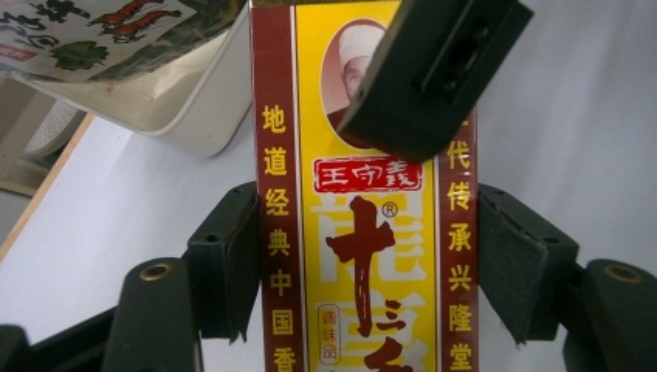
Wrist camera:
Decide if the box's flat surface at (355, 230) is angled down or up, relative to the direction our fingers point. Up.
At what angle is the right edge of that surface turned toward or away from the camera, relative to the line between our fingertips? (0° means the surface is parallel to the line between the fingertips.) Toward the camera by 2 deg.
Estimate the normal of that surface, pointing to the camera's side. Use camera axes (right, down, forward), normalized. [-0.03, 0.04, -1.00]
